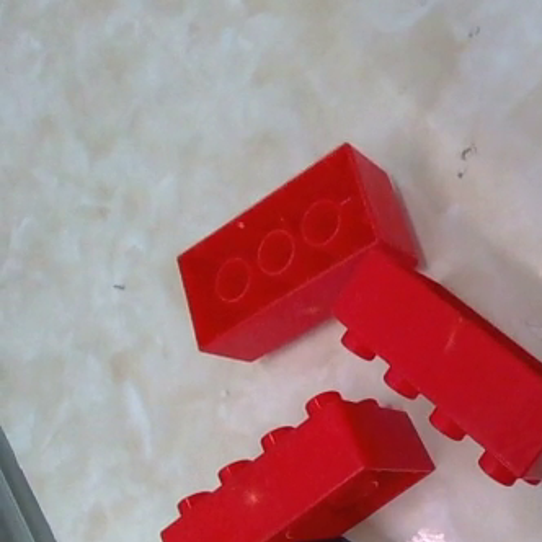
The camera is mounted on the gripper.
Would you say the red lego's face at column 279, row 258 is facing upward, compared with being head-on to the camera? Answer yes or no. yes
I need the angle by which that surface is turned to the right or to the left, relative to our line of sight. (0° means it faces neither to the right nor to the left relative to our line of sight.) 40 degrees left
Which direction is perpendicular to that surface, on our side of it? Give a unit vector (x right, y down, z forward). [-0.63, -0.23, -0.74]
